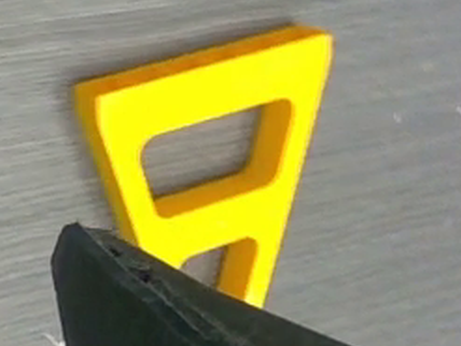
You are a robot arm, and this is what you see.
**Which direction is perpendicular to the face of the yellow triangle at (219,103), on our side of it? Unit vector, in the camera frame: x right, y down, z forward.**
x=0.63, y=0.34, z=-0.69

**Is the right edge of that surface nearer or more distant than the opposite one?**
More distant.

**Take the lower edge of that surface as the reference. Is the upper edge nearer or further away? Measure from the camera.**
Nearer.

